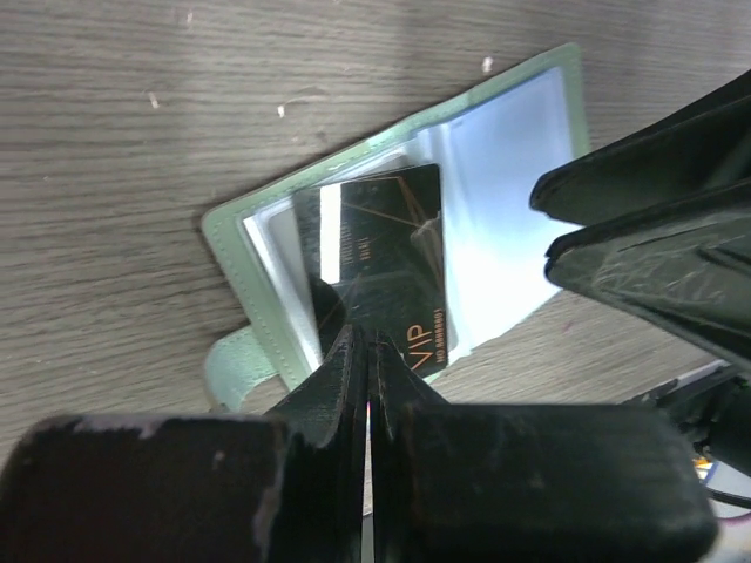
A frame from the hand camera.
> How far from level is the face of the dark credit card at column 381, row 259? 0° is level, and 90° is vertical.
2°.
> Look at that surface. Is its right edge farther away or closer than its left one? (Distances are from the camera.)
Farther away.
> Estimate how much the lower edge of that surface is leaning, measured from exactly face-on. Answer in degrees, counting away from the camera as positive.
16
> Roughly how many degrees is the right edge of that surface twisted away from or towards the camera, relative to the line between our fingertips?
27° away from the camera.
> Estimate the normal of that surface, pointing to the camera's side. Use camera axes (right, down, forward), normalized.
x=0.46, y=0.28, z=-0.85
